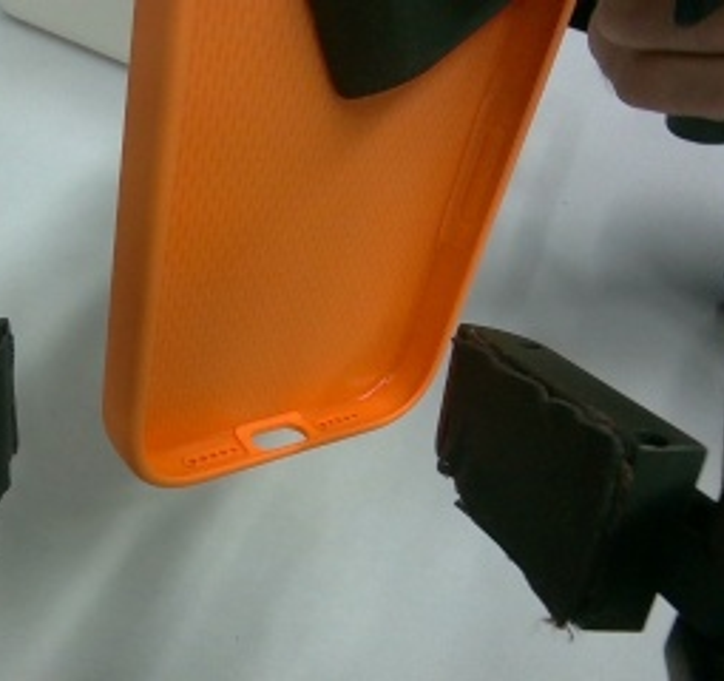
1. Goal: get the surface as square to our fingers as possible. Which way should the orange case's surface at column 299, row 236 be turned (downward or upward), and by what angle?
Turn it 15 deg up.
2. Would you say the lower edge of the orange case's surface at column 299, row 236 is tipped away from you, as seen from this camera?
Yes.
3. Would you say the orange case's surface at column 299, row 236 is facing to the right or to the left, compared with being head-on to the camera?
Right.
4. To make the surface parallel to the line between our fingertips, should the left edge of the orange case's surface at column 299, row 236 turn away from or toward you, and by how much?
Turn it 27 deg away from me.
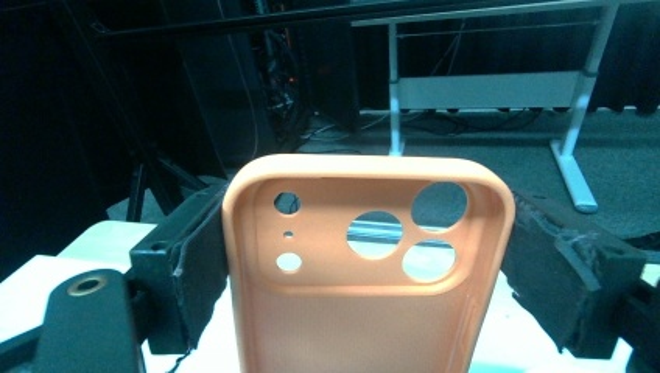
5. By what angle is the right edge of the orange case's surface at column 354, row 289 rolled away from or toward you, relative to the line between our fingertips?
0 deg.
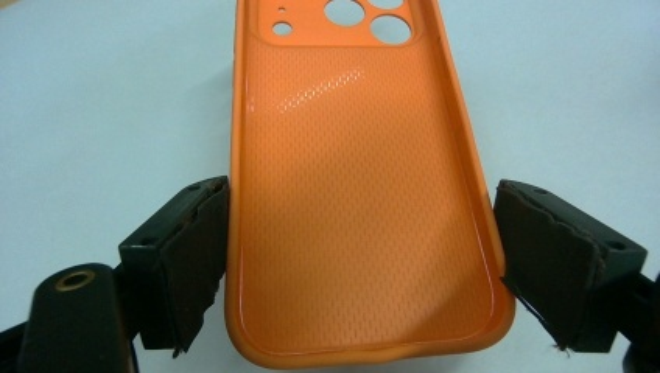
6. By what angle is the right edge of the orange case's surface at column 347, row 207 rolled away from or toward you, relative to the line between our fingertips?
1 deg away.
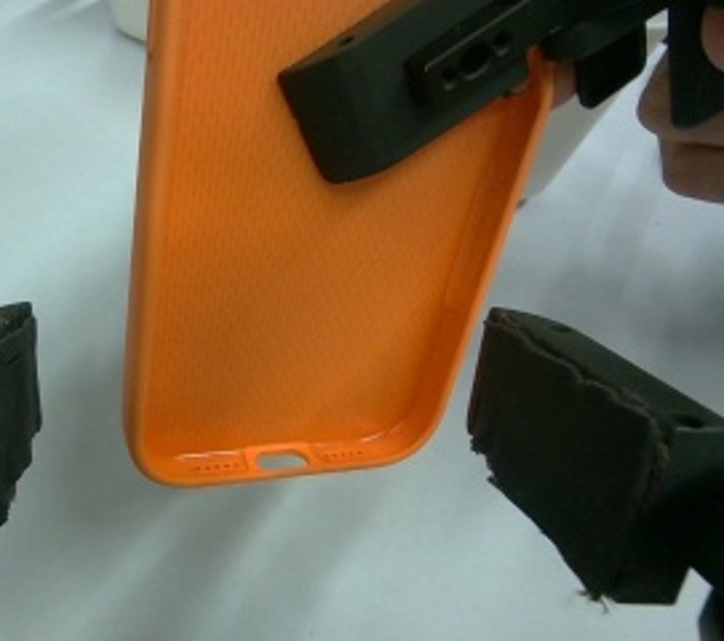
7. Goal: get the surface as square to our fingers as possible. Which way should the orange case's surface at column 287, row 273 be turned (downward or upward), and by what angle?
Turn it 9 deg up.
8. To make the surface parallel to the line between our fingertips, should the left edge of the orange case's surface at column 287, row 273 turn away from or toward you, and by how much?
Turn it 15 deg away from me.
